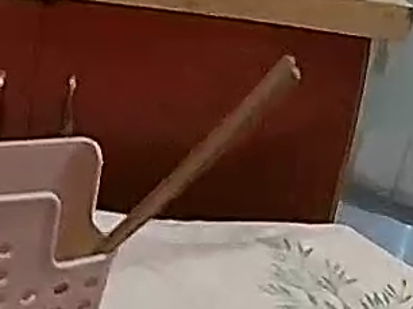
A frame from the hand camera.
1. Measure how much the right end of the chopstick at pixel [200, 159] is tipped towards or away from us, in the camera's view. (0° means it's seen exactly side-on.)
18° towards us.
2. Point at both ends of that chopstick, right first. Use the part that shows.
[296, 61] and [99, 252]
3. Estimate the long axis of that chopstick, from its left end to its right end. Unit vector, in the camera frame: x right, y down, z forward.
x=0.72, y=-0.64, z=-0.29
